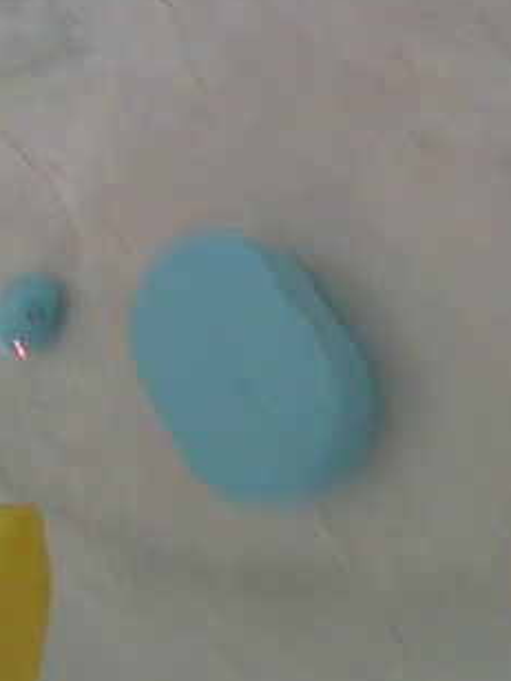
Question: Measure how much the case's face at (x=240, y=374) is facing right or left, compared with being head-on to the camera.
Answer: Left by 31°.

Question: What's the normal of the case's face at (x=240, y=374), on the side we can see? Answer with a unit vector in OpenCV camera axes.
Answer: (-0.50, -0.02, -0.87)

